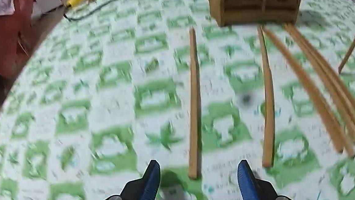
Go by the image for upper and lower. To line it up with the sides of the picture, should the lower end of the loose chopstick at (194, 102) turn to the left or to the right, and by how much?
0°.
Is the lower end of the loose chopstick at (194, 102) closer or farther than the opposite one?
Closer.
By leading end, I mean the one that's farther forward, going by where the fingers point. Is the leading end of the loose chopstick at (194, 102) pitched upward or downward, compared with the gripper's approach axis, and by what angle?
39° up.
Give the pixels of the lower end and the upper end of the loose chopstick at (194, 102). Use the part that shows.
(195, 179) and (194, 26)
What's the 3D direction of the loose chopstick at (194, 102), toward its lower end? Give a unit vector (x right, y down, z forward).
(-0.05, 0.75, -0.65)
